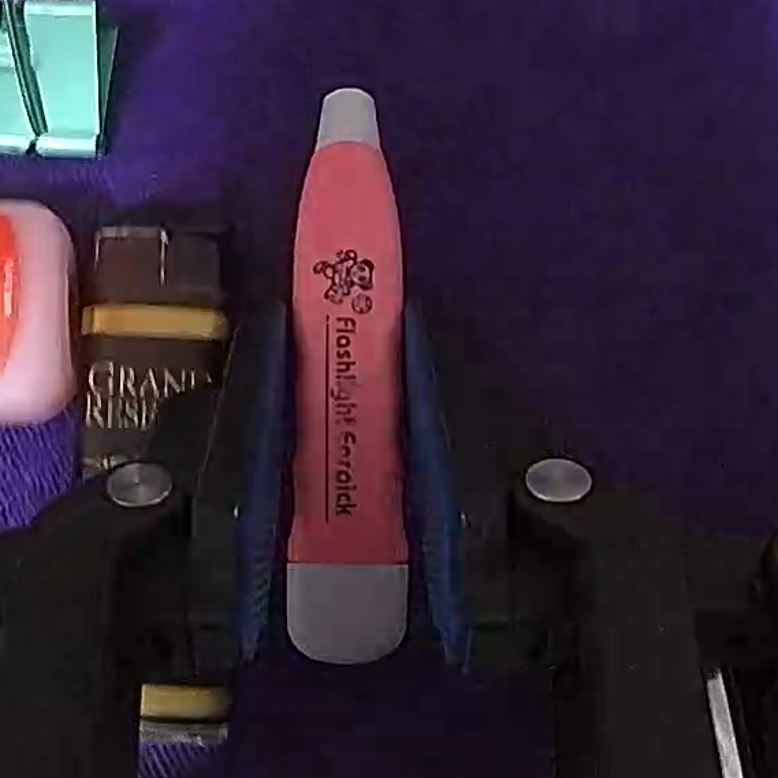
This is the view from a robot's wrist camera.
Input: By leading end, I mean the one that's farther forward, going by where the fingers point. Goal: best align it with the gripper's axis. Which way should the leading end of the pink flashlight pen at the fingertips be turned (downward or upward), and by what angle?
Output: turn it 46° downward
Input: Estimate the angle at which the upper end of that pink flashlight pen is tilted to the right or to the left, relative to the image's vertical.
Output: 0°
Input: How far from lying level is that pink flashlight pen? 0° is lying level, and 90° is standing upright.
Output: 2°
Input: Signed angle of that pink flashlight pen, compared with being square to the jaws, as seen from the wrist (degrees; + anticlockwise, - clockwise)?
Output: 0
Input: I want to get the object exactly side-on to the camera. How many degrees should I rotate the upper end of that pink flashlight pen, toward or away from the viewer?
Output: turn it 11° toward the viewer
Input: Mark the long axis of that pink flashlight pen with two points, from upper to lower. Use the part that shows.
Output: [347, 89] and [348, 665]
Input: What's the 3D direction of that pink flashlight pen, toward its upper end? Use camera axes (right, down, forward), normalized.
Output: x=-0.02, y=-0.99, z=0.16
